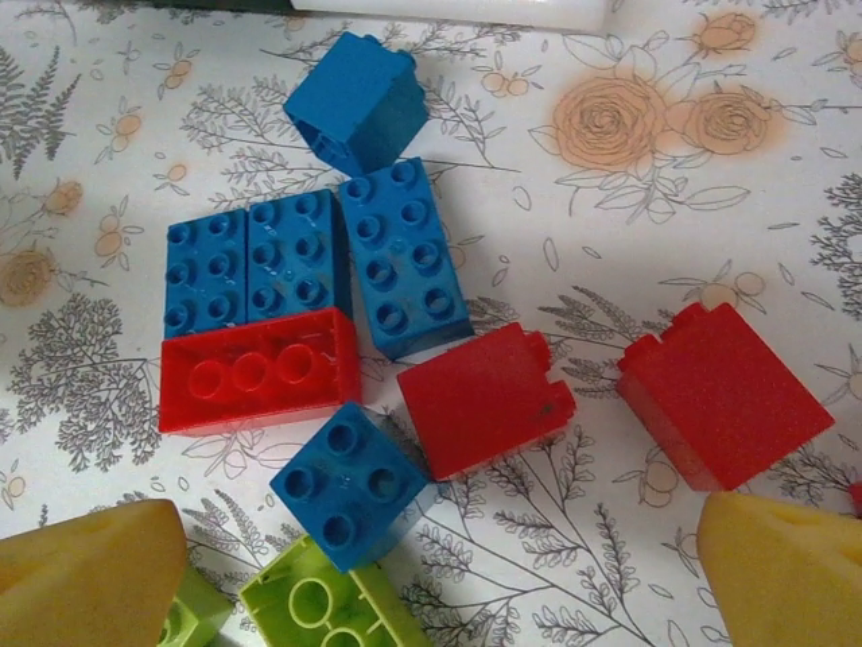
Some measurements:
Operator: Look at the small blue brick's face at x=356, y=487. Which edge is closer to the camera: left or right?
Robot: Right
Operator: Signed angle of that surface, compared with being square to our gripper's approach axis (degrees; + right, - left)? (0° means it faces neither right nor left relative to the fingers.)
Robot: -14
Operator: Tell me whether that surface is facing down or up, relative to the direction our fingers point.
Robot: Up
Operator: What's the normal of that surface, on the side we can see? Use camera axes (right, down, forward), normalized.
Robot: [-0.20, -0.27, -0.94]
